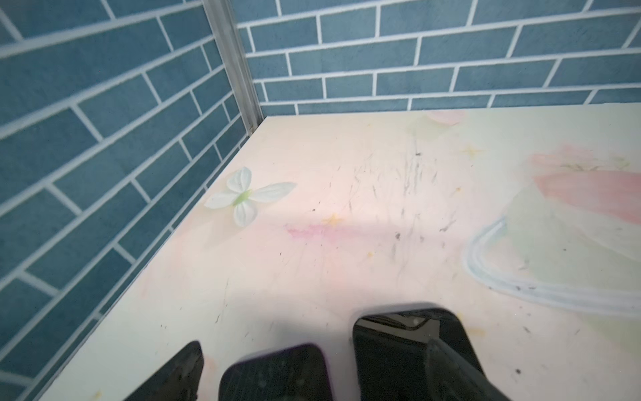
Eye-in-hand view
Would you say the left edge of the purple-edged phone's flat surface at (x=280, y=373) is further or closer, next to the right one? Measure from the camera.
Further.
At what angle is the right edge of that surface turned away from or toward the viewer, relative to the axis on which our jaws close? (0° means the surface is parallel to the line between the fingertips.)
9° toward the viewer.
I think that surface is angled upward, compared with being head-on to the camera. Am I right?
Yes.
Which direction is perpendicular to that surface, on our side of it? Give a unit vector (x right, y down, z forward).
(-0.12, -0.69, -0.71)
